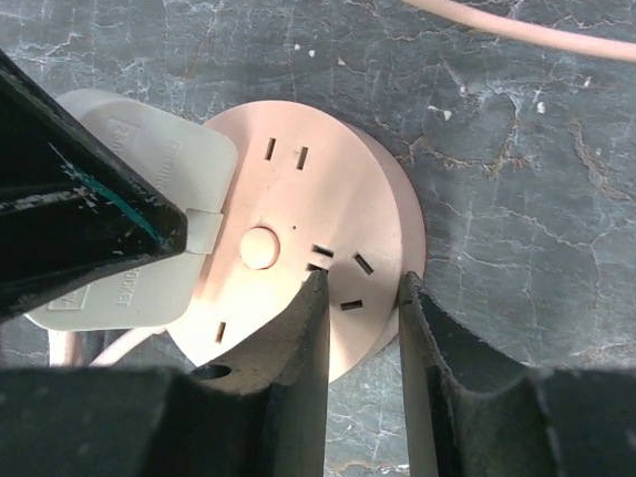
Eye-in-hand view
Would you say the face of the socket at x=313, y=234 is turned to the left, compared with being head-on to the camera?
yes
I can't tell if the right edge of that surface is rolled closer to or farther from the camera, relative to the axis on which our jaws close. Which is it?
closer
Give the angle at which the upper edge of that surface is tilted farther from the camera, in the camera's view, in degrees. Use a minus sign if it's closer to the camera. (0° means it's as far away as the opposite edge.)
-1
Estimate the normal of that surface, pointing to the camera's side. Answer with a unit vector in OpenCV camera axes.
x=-0.41, y=0.02, z=-0.91
